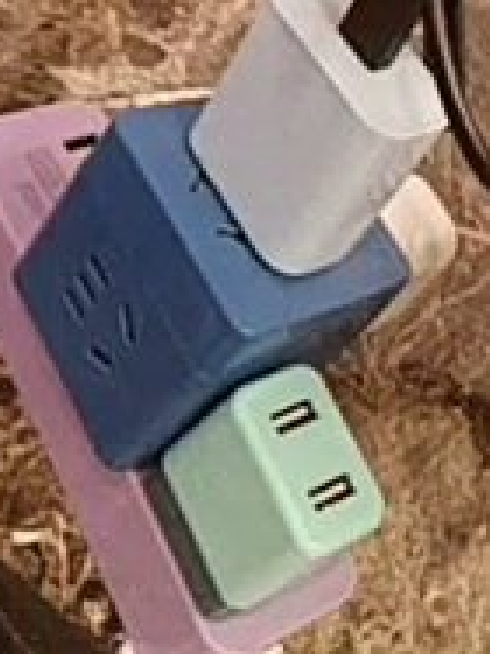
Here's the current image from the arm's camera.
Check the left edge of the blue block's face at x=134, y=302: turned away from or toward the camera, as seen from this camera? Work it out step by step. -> Normal (right, down, forward): x=-0.69, y=0.19, z=-0.70
Result: Away.
